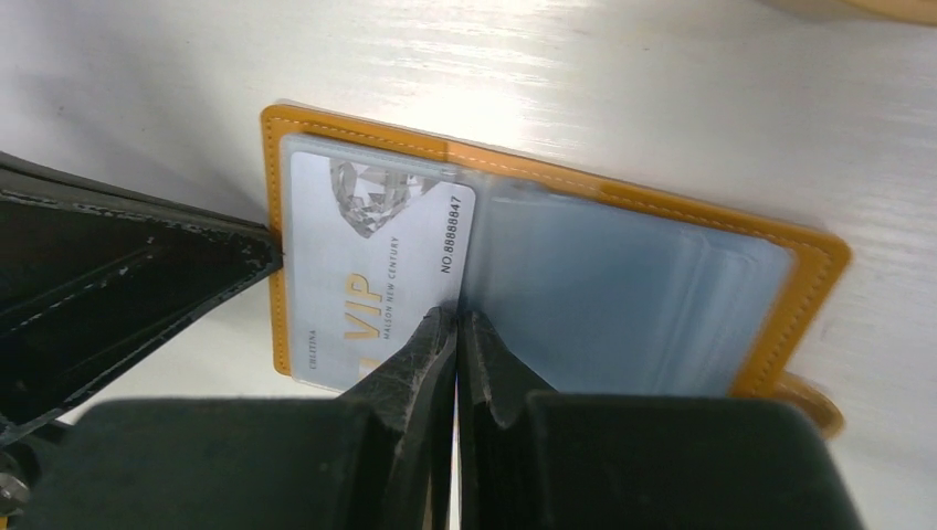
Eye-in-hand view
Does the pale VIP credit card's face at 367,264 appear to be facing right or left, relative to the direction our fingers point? Left
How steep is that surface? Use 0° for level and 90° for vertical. 1°
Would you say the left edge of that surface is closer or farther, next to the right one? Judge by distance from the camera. Farther
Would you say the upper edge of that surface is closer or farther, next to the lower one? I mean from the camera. Closer
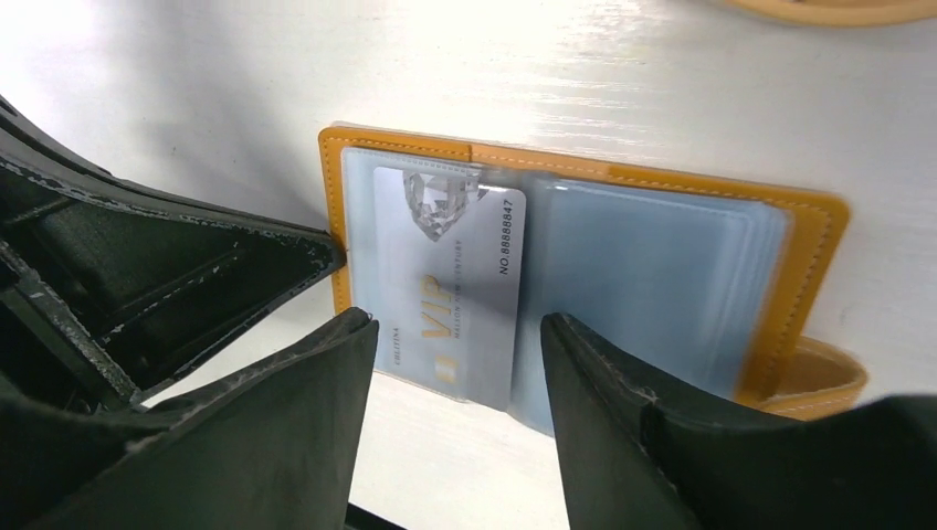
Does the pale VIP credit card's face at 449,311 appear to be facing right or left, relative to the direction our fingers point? Left
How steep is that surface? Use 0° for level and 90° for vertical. 3°
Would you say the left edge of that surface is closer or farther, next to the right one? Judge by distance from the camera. Farther
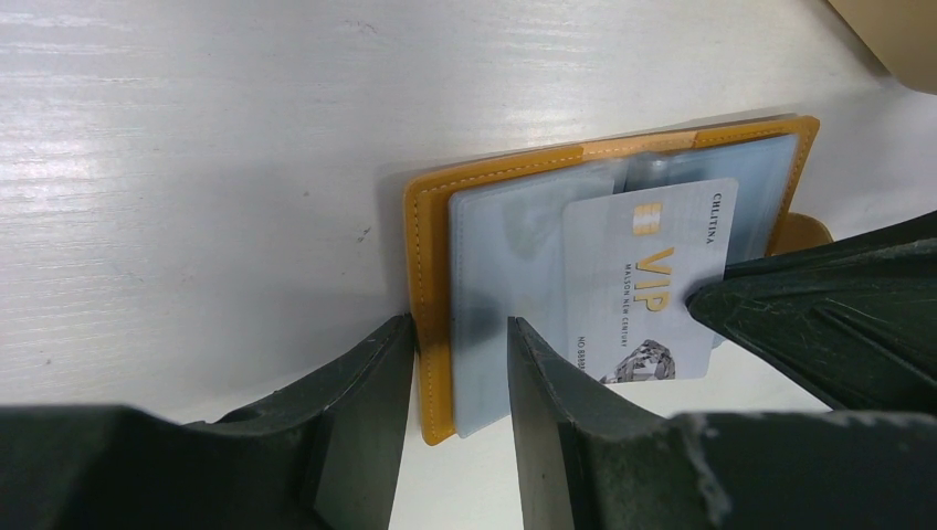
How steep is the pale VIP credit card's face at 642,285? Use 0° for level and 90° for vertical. 17°
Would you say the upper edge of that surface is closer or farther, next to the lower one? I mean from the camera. Closer
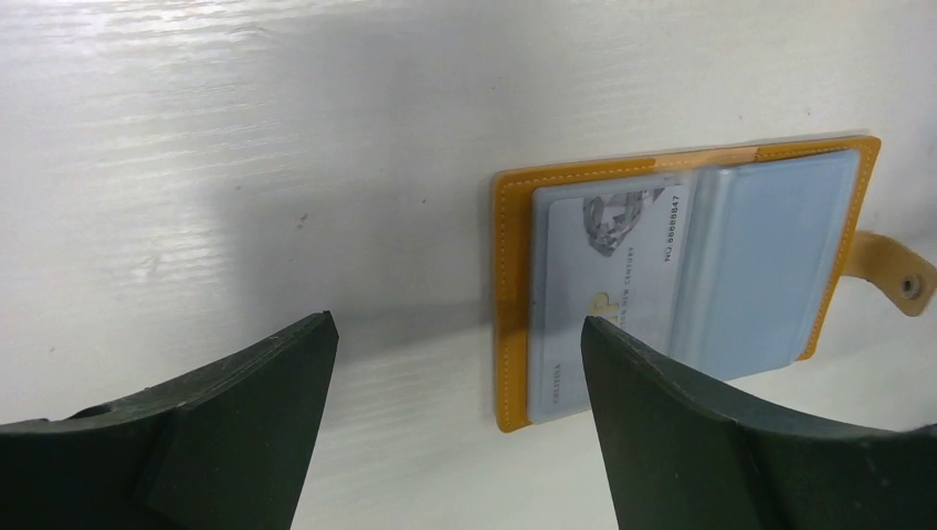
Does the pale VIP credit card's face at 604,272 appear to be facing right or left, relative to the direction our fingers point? Right
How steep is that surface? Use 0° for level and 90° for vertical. 1°
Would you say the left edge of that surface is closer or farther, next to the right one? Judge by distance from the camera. Closer
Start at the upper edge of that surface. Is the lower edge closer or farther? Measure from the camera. Farther
